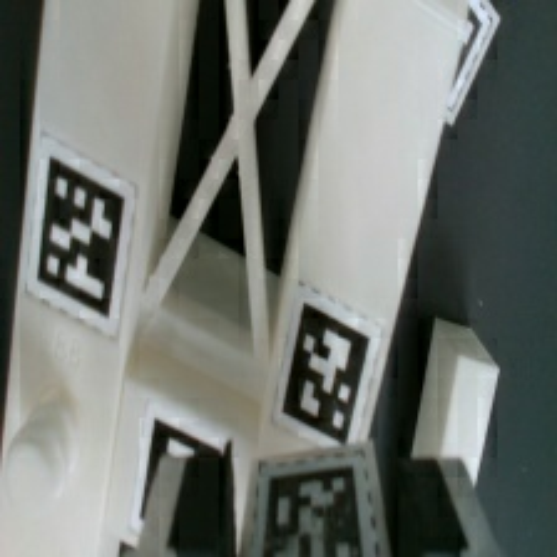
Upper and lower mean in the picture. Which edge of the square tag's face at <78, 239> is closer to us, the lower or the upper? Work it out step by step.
Normal (right, down, forward): (0.00, 0.27, -0.96)
Result: upper
